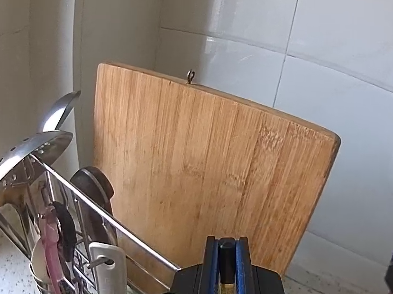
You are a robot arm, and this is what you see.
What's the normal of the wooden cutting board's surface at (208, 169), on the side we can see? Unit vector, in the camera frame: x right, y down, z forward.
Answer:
(-0.59, 0.23, -0.78)
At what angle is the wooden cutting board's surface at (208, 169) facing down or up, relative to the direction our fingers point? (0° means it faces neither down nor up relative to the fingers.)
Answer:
7° down.
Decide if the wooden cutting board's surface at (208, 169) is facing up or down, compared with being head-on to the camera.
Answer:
Down.
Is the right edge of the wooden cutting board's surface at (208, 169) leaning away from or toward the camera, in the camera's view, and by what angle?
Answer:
35° toward.
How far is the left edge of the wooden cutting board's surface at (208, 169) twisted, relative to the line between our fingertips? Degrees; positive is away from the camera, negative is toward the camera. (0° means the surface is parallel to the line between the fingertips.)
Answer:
31
